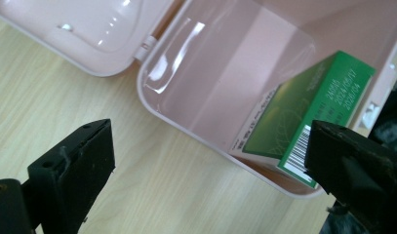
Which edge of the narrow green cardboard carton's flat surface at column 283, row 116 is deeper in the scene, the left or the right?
the left edge
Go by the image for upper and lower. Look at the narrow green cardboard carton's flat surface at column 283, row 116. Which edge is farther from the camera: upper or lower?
the upper edge
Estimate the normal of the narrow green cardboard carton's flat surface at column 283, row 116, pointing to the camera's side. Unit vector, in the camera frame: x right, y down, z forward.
x=-0.85, y=-0.53, z=-0.02
